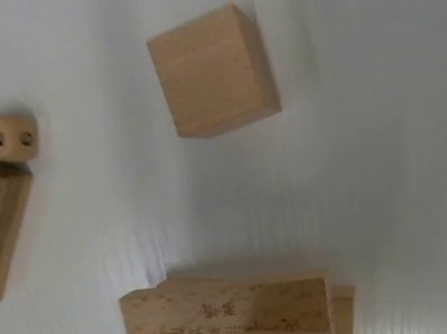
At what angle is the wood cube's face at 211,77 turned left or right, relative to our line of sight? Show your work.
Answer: Normal (right, down, forward): (-0.27, 0.05, -0.96)
Result: 17 deg left.
